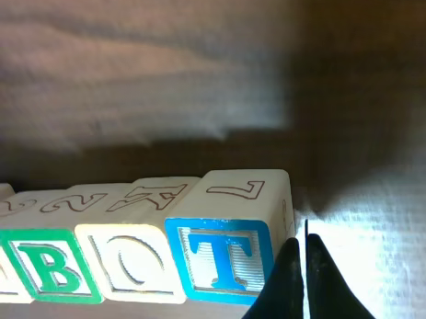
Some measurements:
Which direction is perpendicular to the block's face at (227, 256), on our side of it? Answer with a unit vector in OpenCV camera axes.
x=-0.34, y=0.40, z=-0.85
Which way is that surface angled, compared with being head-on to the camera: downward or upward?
Down.
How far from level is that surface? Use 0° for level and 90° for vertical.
4°.
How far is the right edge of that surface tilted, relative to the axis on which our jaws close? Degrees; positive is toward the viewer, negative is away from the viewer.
6
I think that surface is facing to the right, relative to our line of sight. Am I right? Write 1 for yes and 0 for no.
0
